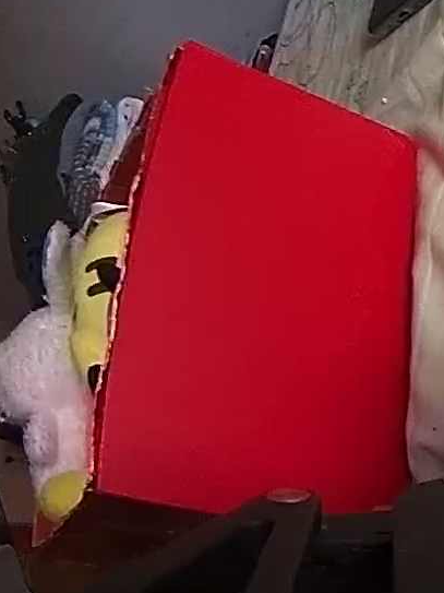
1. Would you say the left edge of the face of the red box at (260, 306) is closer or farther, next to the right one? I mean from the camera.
closer
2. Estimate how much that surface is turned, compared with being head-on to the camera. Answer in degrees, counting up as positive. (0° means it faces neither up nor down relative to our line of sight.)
21
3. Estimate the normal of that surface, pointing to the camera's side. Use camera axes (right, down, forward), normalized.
x=0.35, y=-0.34, z=-0.88
